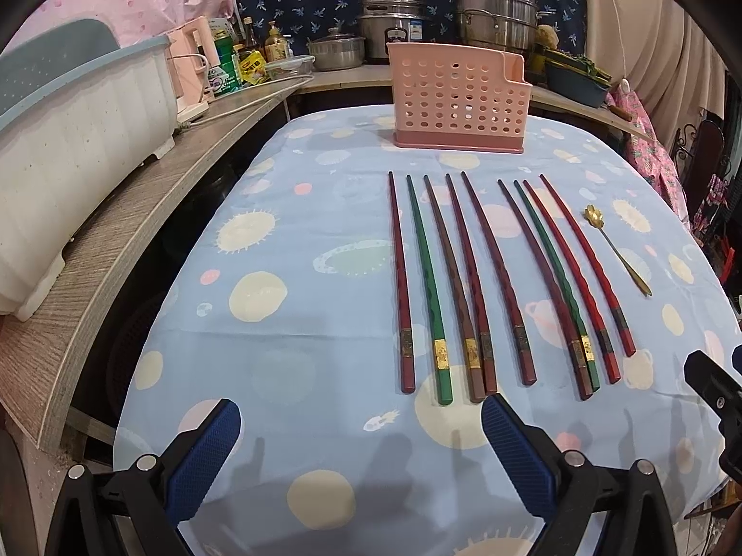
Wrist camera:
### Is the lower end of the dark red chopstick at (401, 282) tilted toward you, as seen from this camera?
Yes

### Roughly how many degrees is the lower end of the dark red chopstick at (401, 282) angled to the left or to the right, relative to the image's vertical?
To the right by 5°

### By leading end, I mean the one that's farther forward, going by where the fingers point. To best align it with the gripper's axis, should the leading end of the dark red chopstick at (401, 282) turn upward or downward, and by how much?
Turn it downward by 39°

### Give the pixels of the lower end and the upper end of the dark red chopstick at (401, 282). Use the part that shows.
(408, 393) and (390, 171)

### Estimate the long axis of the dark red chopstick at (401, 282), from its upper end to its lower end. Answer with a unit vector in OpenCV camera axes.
[0.00, 0.74, -0.67]

